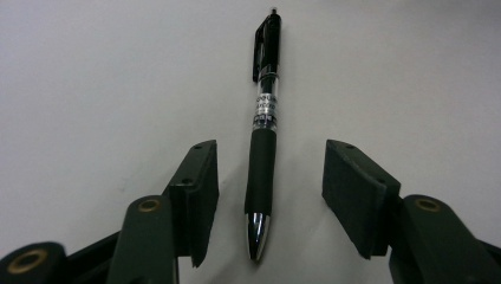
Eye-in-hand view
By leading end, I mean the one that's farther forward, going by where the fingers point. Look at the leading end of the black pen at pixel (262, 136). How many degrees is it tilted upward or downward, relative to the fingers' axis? 42 degrees up
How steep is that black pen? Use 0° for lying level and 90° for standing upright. 0 degrees
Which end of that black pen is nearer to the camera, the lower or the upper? Lower
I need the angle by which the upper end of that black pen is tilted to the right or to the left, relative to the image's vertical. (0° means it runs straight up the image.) 3 degrees right
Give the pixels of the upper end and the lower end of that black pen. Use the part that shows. (268, 9) and (255, 261)
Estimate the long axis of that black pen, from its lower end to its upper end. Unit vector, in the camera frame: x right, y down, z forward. x=0.07, y=-0.86, z=0.50
